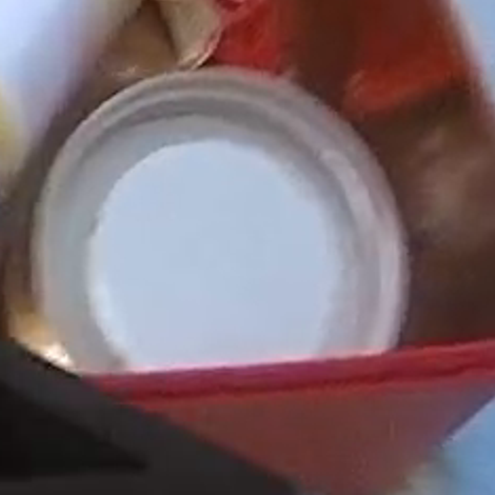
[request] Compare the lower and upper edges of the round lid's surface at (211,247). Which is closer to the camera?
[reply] Lower
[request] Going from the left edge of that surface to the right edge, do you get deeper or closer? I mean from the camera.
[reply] Deeper
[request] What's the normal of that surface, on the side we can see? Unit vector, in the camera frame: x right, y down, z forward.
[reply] x=0.36, y=-0.39, z=-0.85
